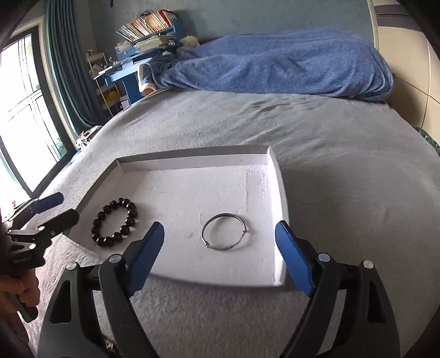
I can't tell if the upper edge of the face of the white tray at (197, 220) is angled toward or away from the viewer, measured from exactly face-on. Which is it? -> Away
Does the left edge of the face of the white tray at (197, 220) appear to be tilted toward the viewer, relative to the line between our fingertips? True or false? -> False
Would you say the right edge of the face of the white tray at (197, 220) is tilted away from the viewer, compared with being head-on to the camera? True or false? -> False
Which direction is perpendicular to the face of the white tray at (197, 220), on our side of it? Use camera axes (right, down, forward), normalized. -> x=-0.15, y=-0.74, z=-0.66
